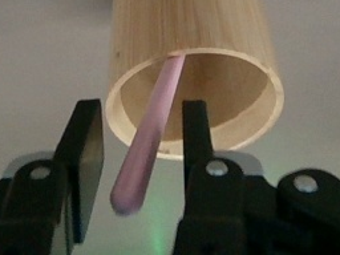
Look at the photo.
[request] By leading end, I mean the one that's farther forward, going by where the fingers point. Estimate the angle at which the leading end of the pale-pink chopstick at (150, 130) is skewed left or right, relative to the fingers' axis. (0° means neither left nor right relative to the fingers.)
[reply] right by 9°
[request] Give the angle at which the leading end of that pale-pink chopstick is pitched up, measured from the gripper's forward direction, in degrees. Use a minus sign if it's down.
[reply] 4
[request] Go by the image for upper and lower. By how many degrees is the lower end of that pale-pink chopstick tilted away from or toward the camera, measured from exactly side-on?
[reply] toward by 59°
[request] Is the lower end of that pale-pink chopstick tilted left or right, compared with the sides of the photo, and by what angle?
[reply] left by 19°
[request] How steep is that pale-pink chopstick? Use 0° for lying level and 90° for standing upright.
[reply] 63°
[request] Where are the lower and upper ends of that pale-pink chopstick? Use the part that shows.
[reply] (121, 216) and (177, 53)
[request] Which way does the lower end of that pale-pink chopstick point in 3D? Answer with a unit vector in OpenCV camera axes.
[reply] [-0.15, 0.51, -0.85]
